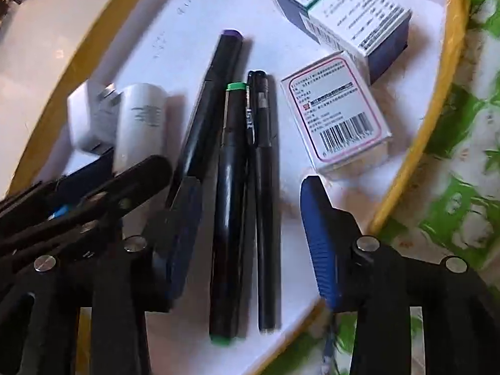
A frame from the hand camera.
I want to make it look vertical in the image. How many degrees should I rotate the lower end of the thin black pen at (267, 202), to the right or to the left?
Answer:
turn it 1° to the left
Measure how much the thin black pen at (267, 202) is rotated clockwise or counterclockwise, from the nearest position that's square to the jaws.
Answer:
1° counterclockwise
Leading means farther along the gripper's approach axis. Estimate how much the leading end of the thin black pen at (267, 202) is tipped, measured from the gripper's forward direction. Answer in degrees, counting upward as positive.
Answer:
54
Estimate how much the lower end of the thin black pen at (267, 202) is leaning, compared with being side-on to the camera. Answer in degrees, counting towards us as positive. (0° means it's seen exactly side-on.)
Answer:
5
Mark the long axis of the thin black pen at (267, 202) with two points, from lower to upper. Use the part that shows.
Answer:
(269, 332) and (262, 70)
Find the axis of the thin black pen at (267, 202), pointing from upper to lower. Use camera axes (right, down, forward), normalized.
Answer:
(0.02, 0.99, -0.12)
